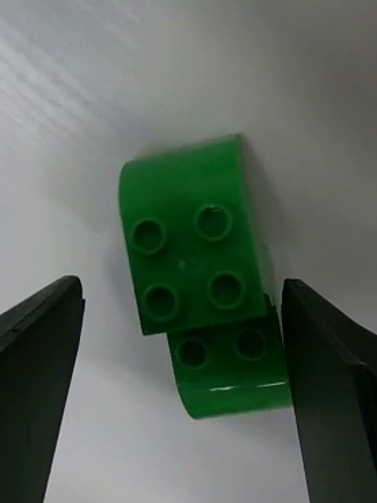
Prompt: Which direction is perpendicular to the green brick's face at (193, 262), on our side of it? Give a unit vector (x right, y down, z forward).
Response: (-0.10, 0.18, -0.98)

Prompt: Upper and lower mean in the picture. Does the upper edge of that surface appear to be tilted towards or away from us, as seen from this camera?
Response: Towards

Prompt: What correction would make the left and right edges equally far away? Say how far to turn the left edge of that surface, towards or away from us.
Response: Turn it towards us by 6°

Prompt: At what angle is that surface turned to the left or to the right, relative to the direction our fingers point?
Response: Left by 6°

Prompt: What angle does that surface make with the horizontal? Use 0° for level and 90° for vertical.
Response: 22°

